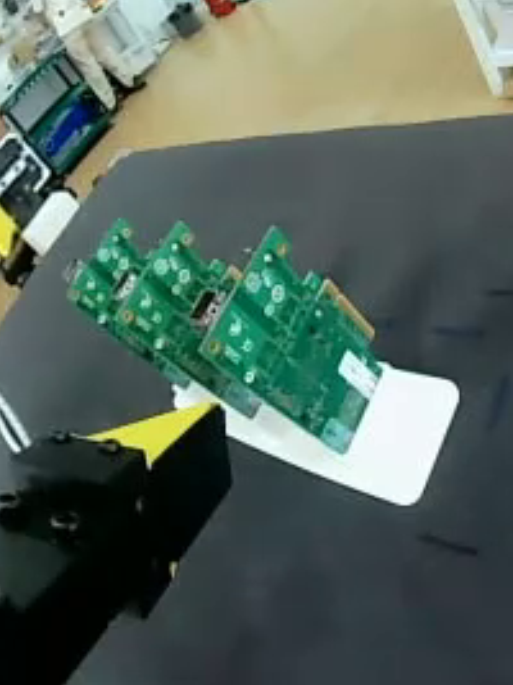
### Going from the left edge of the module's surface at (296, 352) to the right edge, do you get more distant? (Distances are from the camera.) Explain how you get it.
Normal (right, down, forward): x=0.66, y=0.17, z=-0.73
Result: yes

